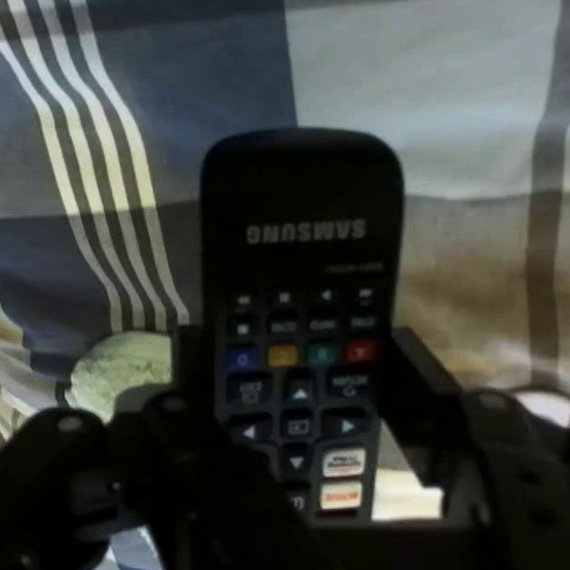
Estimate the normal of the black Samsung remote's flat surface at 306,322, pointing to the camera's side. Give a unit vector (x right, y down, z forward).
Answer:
x=0.24, y=0.38, z=-0.89
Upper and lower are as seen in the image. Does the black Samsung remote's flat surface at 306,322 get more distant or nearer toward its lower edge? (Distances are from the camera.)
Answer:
more distant
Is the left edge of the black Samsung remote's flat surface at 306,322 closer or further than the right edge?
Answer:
closer
